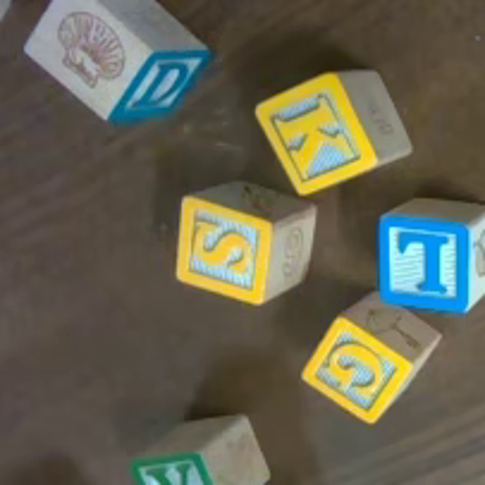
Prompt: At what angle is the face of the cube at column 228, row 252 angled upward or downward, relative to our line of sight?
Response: 17° downward

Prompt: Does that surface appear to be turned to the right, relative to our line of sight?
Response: No

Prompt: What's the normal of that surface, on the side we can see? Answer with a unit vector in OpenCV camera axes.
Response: (-0.53, 0.24, -0.81)

